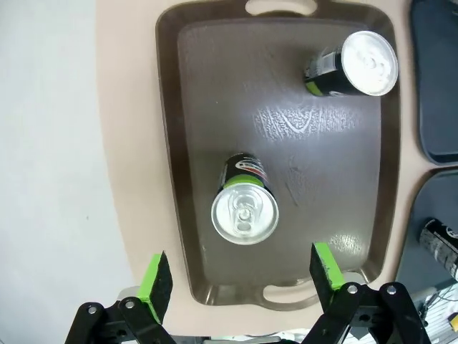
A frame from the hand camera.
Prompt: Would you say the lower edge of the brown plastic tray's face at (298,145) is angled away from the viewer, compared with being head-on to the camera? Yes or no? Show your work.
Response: Normal (right, down, forward): (-0.01, 0.26, -0.97)
Result: Yes.

